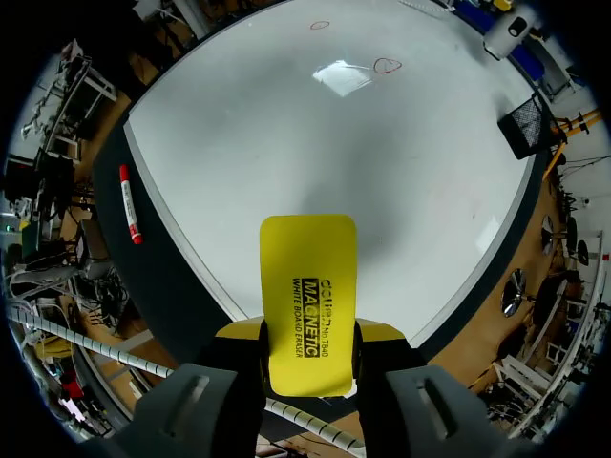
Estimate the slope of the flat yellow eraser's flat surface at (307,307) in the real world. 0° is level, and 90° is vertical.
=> 4°
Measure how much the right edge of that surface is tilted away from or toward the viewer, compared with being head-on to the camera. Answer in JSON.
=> {"direction": "toward", "degrees": 2}
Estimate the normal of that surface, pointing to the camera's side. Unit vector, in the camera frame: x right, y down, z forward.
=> x=-0.04, y=-0.10, z=-0.99
